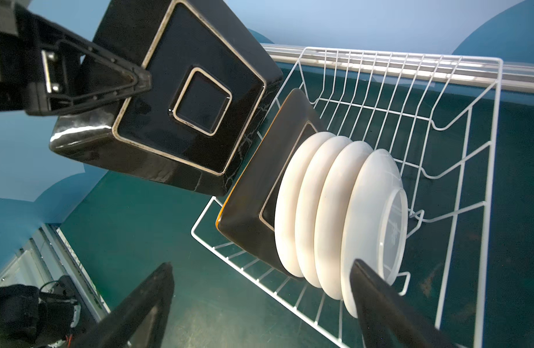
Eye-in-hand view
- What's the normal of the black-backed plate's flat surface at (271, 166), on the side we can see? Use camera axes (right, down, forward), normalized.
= x=0.44, y=-0.07, z=-0.90
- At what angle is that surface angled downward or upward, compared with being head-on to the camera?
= up by 7 degrees
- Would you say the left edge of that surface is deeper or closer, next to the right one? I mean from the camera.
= closer
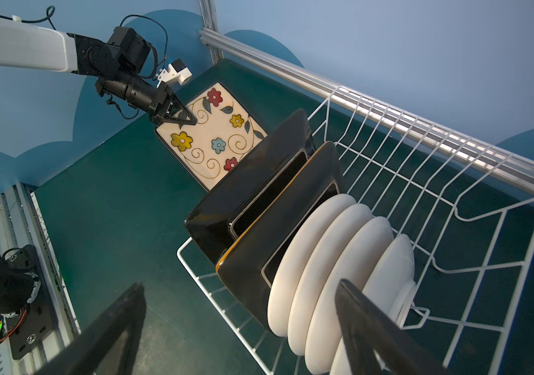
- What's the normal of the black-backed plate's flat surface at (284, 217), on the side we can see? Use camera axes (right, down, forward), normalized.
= x=0.52, y=0.05, z=-0.85
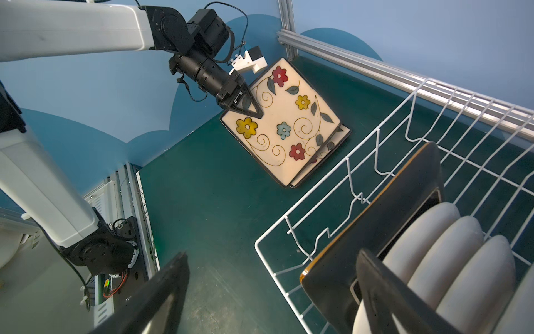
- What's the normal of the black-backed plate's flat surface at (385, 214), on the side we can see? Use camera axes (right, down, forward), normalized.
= x=0.22, y=0.03, z=-0.97
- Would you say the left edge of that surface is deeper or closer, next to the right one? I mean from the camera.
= closer
